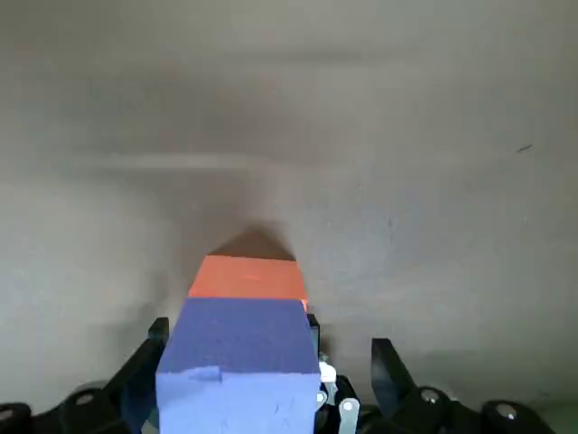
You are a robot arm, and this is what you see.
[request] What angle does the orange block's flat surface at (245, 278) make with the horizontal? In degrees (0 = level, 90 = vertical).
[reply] 87°
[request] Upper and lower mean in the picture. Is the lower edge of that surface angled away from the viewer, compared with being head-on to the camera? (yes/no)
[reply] no
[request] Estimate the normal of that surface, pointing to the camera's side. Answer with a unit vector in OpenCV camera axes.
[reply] [0.11, -0.98, -0.16]
